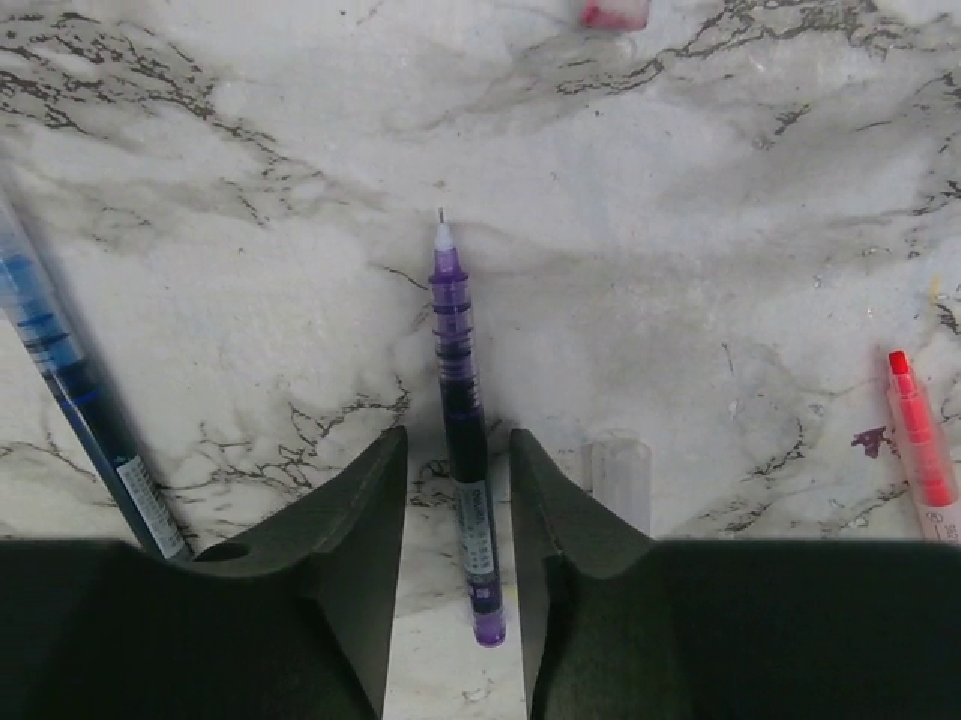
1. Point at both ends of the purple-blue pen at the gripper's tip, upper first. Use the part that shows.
(440, 210) and (490, 647)
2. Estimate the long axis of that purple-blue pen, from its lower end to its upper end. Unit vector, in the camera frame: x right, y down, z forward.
x=-0.09, y=-0.93, z=-0.37
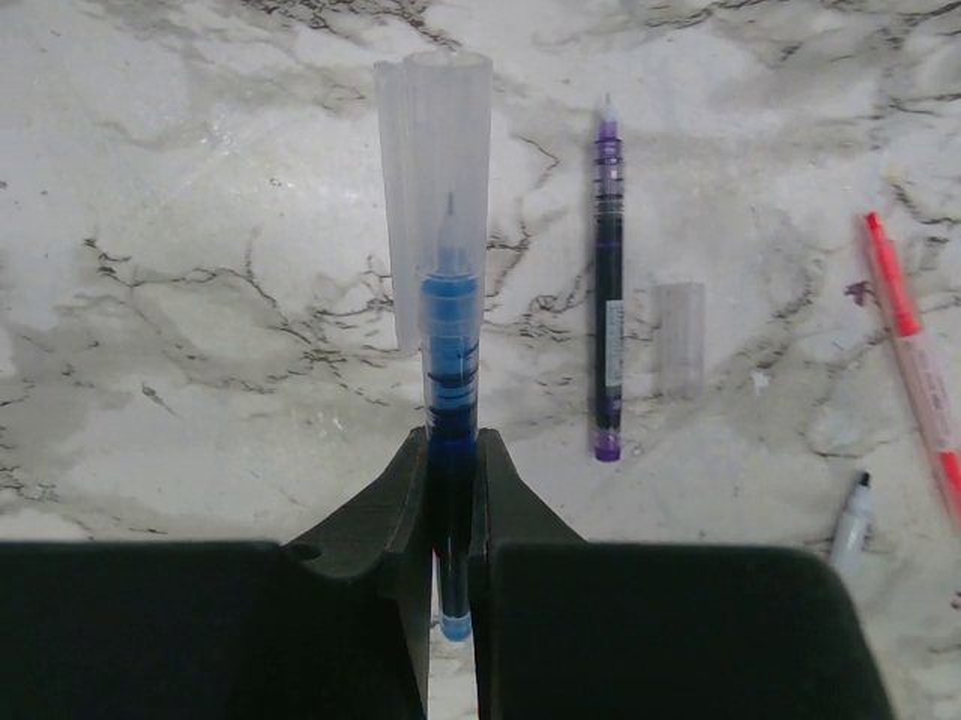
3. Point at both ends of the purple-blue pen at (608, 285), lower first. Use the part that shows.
(607, 461) and (608, 95)
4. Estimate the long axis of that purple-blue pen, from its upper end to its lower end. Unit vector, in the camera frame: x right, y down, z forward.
x=0.04, y=0.98, z=0.20
